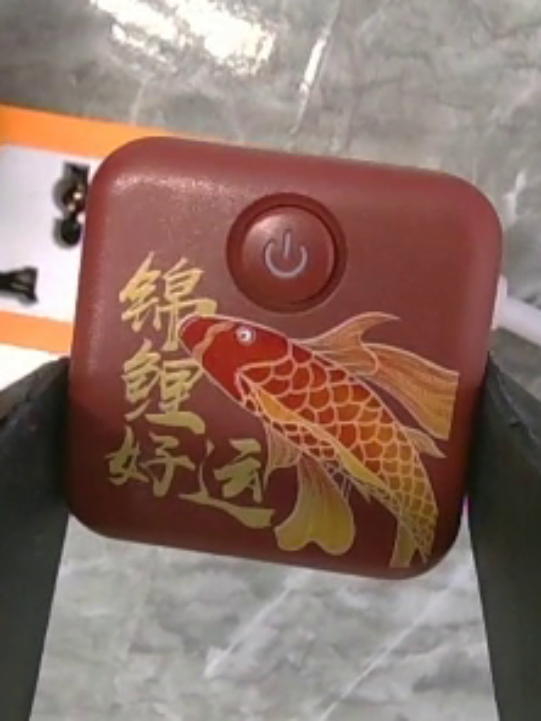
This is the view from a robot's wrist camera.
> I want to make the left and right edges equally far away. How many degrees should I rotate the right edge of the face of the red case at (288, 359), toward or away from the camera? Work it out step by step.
Normal (right, down, forward): x=-0.09, y=0.18, z=-0.98
Result: turn it away from the camera by 4°
